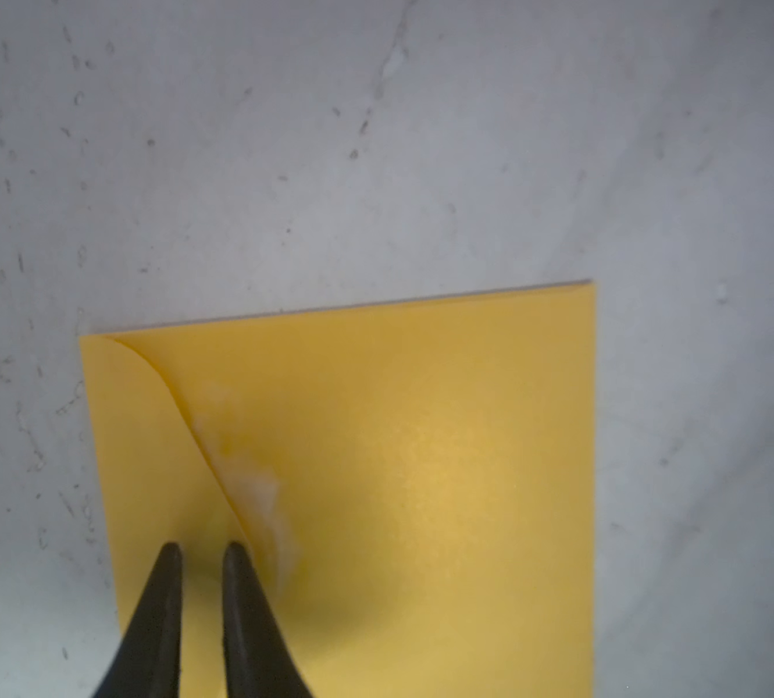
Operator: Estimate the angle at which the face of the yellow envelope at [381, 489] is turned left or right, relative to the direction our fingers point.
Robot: left by 8°
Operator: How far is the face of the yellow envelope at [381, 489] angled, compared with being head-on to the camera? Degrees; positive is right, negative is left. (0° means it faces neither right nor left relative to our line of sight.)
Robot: 16
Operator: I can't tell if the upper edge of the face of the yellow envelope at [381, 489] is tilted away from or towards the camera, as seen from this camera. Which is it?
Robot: towards the camera
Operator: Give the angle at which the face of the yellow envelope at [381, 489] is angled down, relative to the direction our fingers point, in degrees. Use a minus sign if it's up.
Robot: -19
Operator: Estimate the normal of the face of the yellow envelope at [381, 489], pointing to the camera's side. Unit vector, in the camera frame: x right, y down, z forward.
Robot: (0.29, 0.15, -0.95)
